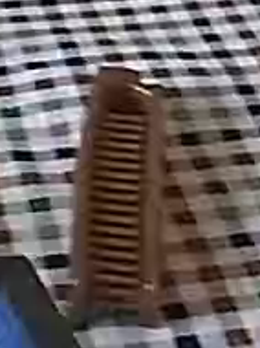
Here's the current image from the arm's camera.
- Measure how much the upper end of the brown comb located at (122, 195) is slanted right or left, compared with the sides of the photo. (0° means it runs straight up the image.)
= 4 degrees right.
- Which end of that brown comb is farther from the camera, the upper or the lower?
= Upper.
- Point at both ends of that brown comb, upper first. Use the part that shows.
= (129, 66) and (111, 324)
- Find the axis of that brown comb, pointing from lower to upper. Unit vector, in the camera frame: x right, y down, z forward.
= x=0.03, y=-0.62, z=0.78
